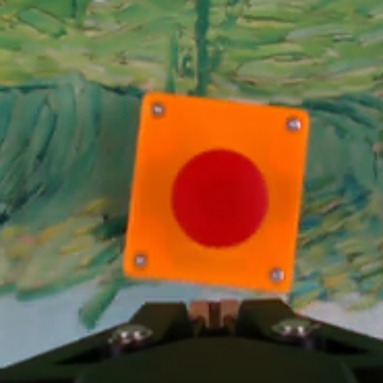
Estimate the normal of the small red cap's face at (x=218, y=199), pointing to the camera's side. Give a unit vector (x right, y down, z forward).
(0.05, 0.07, -1.00)
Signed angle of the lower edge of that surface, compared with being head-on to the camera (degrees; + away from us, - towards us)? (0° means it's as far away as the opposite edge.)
5
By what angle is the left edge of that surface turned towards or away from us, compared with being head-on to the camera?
4° towards us
